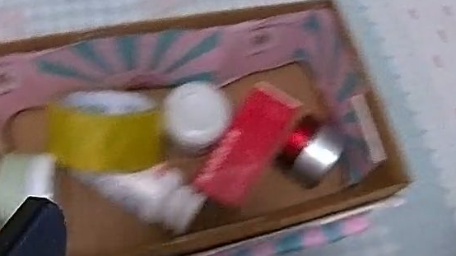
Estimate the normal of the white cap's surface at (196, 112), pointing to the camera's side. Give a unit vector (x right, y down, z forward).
(0.07, -0.31, -0.95)
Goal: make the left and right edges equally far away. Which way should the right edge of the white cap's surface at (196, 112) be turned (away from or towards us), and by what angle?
Turn it towards us by 1°.
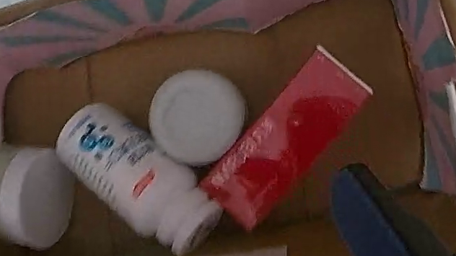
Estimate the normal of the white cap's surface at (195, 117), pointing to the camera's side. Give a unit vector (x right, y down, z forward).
(-0.14, 0.09, -0.99)
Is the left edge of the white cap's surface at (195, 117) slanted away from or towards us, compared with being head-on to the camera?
Away.
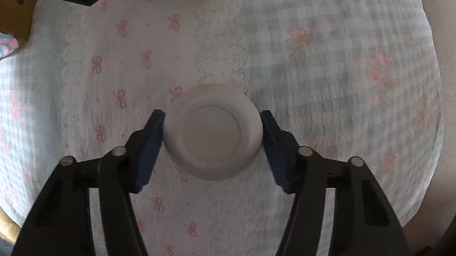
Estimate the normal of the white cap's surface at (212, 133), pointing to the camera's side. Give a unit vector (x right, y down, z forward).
(0.03, 0.07, -1.00)
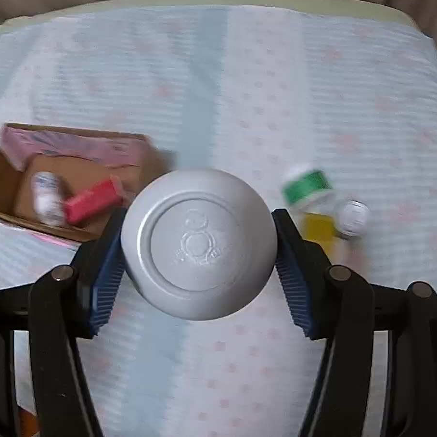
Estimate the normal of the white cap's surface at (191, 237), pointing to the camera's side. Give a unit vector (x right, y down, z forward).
(-0.03, -0.33, -0.95)
